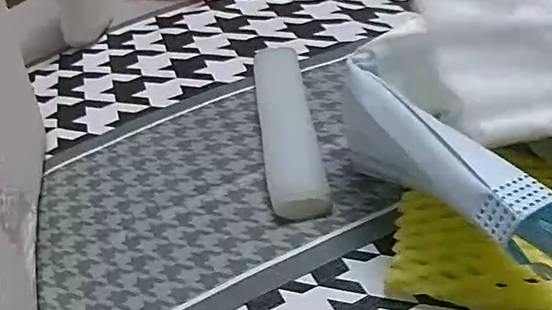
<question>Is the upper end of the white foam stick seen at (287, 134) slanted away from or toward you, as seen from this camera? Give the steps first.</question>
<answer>Ends: upper (273, 46); lower (306, 221)
Axis, lower to upper (right, down, forward): (-0.12, -0.63, 0.77)
Result: Away.</answer>
